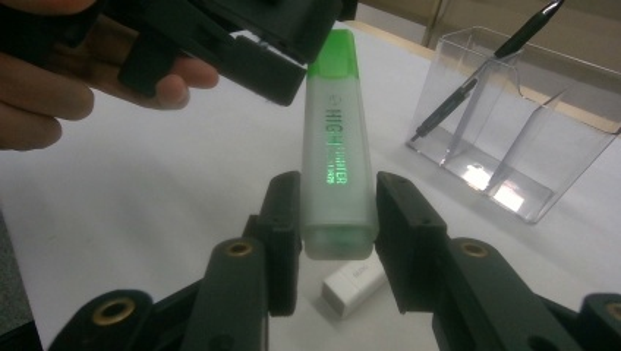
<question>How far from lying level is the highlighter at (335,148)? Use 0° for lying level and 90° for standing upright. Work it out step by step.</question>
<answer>Ends: upper (330,30); lower (340,259)
Axis, lower to upper (right, down, forward): (0.01, -0.80, 0.60)
Up: (0.08, -0.73, -0.68)
Result: 10°</answer>
